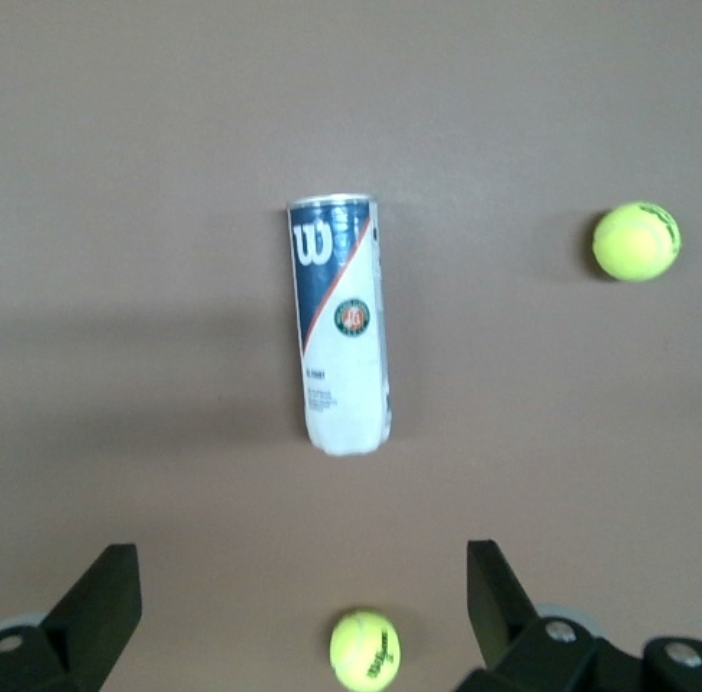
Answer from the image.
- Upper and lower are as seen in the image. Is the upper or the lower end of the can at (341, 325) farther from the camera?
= The lower end.
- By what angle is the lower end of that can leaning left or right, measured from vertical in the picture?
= Right by 5 deg.
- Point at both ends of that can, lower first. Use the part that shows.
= (351, 453) and (330, 194)
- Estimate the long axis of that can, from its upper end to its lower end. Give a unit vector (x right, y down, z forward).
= x=0.08, y=0.98, z=0.17
